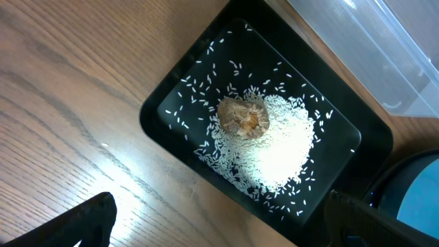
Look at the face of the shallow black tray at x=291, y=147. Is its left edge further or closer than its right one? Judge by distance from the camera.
closer
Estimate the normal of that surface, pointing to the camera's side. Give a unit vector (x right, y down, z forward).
[0.22, 0.05, -0.98]
